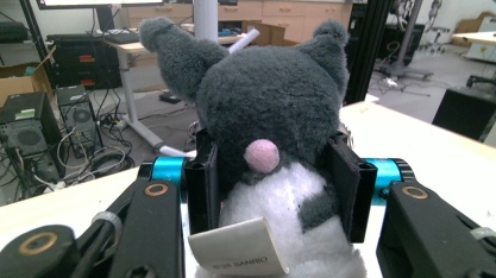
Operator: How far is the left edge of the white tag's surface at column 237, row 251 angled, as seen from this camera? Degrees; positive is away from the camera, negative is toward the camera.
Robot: 5
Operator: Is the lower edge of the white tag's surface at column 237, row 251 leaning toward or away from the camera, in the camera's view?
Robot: away
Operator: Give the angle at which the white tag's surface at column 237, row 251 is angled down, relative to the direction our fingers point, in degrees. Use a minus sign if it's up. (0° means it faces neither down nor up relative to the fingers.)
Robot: -6
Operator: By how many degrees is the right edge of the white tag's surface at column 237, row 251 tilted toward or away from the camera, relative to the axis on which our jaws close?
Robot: toward by 3 deg
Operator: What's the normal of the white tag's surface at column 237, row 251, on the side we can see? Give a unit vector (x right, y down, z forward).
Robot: (-0.03, 0.24, -0.97)
